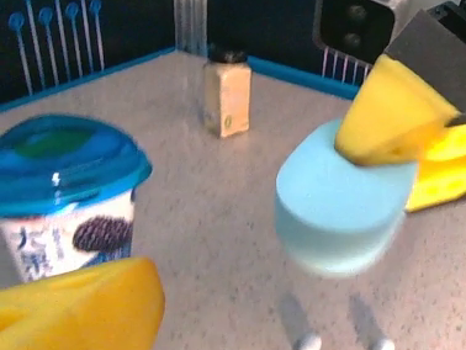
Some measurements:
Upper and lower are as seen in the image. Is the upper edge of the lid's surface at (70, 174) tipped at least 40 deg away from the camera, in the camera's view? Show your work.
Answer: Normal (right, down, forward): (0.01, -0.76, -0.64)
Result: Yes
